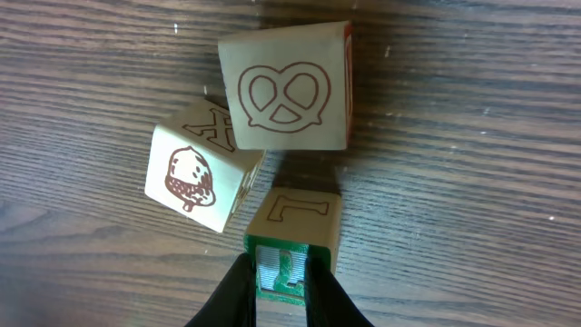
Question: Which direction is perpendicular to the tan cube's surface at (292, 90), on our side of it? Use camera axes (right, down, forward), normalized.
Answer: x=-0.23, y=0.44, z=-0.87

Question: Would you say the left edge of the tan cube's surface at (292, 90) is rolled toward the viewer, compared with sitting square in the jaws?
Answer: No

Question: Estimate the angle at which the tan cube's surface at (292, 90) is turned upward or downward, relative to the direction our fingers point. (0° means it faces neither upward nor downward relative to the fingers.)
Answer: Down by 2 deg

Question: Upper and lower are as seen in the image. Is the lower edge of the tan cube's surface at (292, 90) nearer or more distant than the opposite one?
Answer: More distant

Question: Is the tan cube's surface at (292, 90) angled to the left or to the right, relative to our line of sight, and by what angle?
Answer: Left by 13 deg

